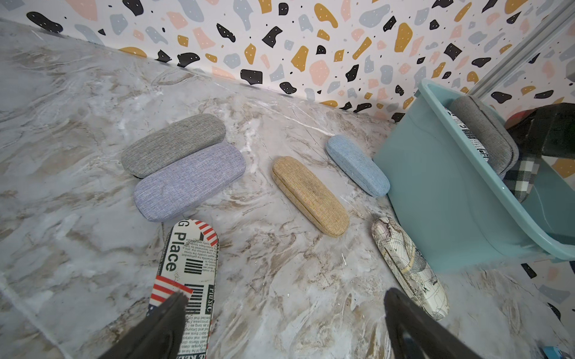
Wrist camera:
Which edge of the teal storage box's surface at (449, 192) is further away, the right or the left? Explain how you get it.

Normal (right, down, forward): [-0.97, -0.05, -0.25]
Result: left

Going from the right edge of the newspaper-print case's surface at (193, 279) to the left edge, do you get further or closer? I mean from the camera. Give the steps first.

Normal (right, down, forward): [0.57, -0.52, -0.64]
Result: closer

